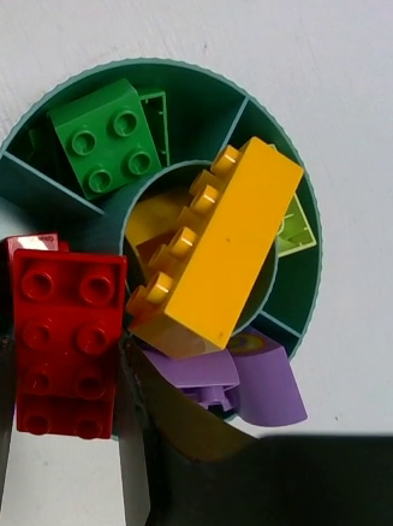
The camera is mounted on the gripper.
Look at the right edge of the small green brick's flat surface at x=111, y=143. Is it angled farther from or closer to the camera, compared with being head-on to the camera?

farther

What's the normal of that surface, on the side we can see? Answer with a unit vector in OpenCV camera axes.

[0.41, 0.29, -0.86]

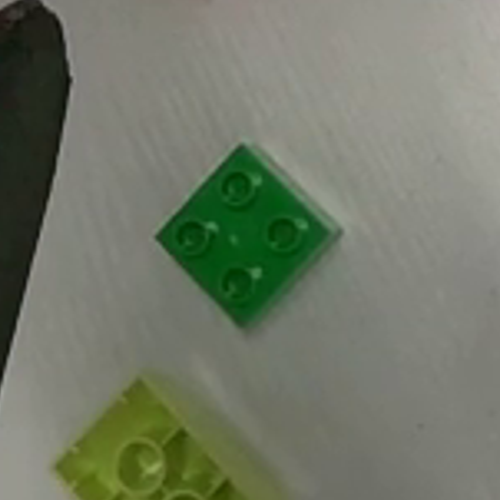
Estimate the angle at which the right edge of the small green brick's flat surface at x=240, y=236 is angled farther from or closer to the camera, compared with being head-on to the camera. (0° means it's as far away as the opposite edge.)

14° closer

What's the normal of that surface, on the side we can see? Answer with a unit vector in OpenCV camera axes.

[-0.23, 0.00, -0.97]

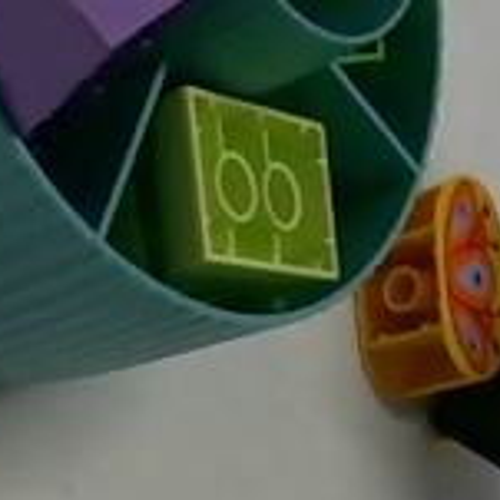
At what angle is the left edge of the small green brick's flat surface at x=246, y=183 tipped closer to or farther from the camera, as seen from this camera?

57° closer

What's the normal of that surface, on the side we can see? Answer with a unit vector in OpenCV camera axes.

[0.82, -0.16, -0.55]

